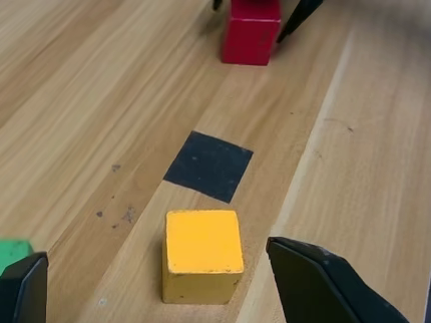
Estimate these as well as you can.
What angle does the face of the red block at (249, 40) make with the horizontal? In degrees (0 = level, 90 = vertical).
88°
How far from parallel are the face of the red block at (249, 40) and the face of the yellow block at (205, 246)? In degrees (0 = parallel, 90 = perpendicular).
88°
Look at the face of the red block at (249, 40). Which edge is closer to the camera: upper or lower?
the upper edge
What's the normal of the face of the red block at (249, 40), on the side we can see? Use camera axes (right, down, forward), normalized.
(-0.10, 0.74, -0.67)
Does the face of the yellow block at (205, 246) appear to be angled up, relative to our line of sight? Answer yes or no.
yes
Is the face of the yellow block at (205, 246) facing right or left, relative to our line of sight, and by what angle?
right by 11°
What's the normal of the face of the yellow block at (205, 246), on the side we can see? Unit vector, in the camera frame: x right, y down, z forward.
(0.16, -0.68, -0.72)
